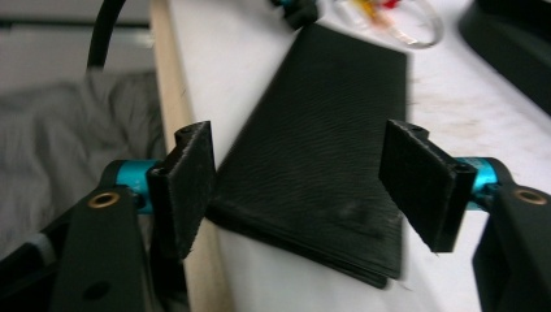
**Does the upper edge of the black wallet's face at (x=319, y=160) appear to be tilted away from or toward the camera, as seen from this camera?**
Away from the camera.

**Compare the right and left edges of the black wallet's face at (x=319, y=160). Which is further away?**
The right edge.

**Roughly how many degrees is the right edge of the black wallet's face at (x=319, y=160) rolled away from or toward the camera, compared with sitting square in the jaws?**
Away from the camera by 9 degrees.

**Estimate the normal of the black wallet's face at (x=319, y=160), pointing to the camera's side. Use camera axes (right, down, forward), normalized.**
[0.16, -0.58, -0.80]

